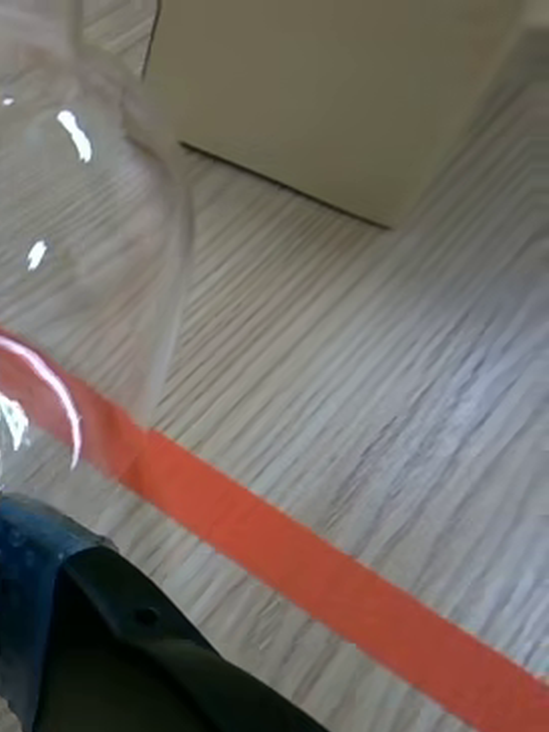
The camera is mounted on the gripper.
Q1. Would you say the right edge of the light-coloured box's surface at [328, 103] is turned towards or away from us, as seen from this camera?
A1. towards

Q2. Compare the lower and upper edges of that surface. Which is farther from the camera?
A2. lower

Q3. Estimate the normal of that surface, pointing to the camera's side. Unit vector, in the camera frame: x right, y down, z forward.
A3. [-0.38, 0.53, -0.76]

